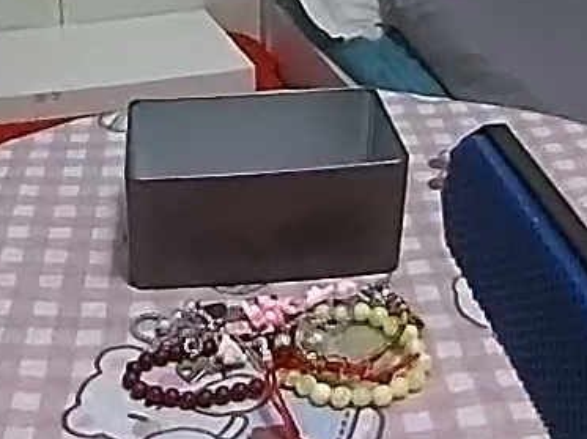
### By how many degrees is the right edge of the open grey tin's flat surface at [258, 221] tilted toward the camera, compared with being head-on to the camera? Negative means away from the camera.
-8

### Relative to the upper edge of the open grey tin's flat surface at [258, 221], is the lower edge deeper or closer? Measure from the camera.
Deeper

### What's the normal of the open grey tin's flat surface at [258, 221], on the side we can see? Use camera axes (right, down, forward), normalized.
(0.15, 0.52, -0.84)

